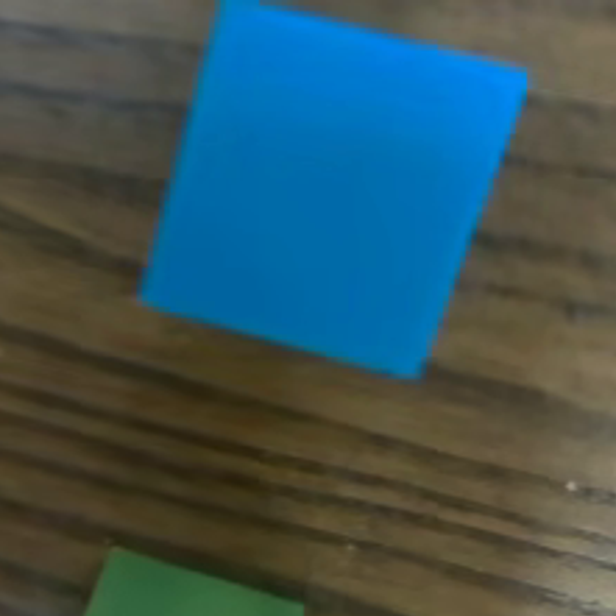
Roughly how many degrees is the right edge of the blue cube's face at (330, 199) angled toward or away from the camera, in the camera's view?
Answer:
4 deg away
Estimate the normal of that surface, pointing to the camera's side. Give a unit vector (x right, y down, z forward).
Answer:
(0.04, 0.07, -1.00)
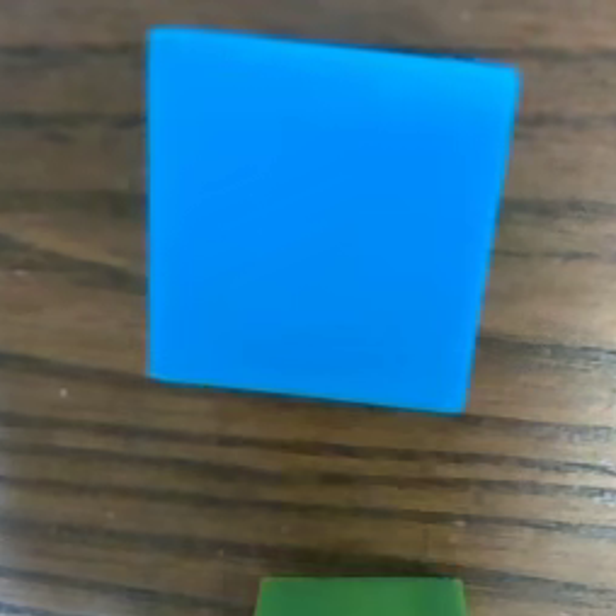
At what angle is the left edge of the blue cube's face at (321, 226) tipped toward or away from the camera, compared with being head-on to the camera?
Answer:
6 deg away
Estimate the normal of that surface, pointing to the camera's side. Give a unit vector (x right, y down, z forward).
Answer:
(-0.13, 0.19, -0.97)
